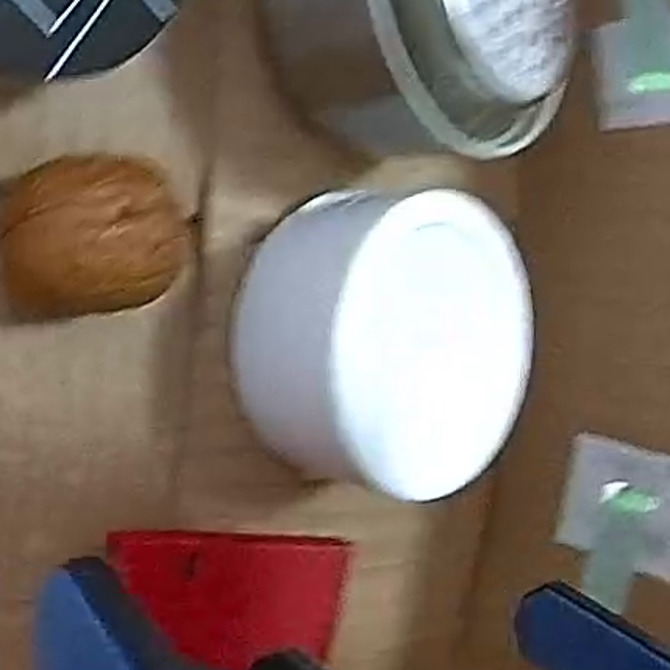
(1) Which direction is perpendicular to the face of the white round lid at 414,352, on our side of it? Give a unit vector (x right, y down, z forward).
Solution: x=0.64, y=0.07, z=-0.76
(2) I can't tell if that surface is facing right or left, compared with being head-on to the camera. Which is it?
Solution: right
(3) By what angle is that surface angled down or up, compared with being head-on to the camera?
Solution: 7° down
